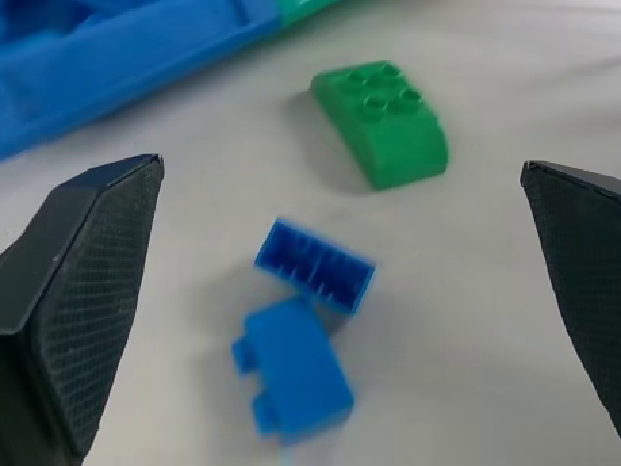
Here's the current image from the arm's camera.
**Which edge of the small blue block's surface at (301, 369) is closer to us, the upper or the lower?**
lower

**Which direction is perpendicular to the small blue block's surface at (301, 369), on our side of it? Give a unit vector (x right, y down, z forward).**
(-0.06, -0.52, -0.85)

